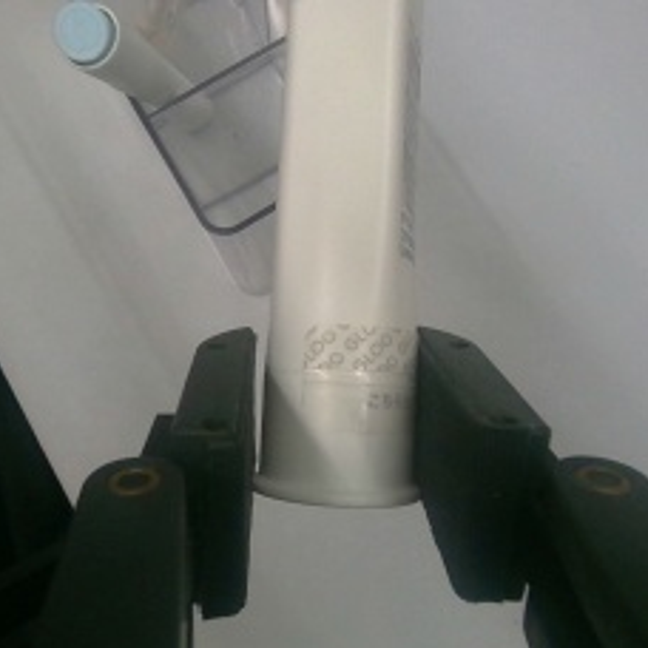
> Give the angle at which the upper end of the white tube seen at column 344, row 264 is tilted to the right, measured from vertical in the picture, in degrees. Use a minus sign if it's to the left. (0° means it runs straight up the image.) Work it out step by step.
Ends: upper column 348, row 0; lower column 341, row 505
Result: 1
